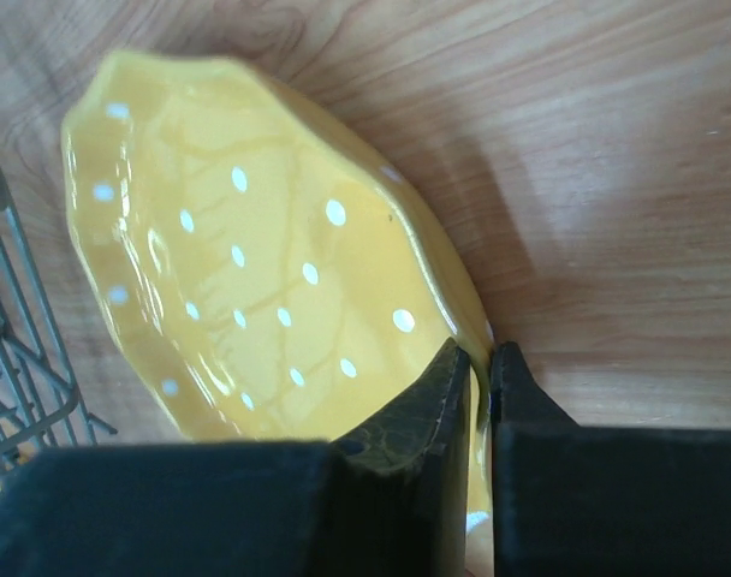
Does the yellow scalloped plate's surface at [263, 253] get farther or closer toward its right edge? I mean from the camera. closer
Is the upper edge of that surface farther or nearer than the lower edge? nearer
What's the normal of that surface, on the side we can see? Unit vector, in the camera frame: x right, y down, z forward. [-0.64, 0.41, -0.65]
